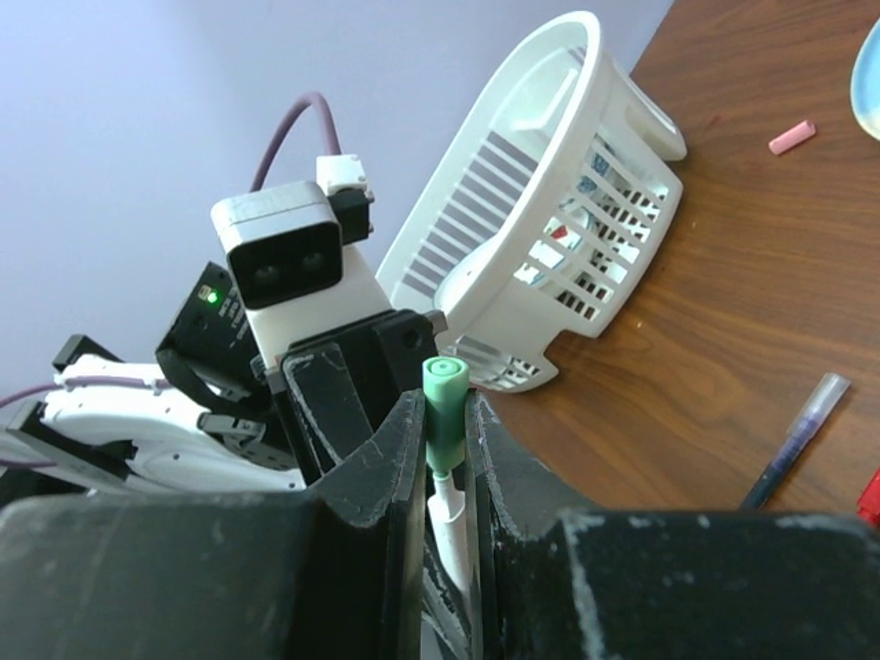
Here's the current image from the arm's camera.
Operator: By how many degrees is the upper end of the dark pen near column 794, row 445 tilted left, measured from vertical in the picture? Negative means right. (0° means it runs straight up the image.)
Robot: -34
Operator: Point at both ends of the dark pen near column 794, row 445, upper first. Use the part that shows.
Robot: column 840, row 375 and column 749, row 513
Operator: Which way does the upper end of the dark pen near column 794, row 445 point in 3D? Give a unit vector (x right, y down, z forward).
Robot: [0.49, -0.86, -0.10]
